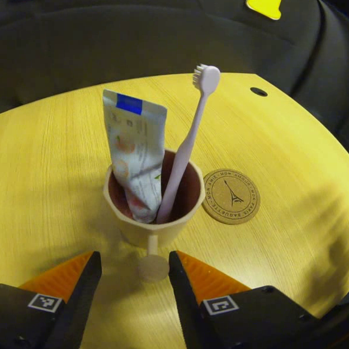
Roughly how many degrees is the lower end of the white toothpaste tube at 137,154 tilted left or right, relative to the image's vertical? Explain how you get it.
Ends: lower 145,223; upper 129,86
Result: right by 7 degrees
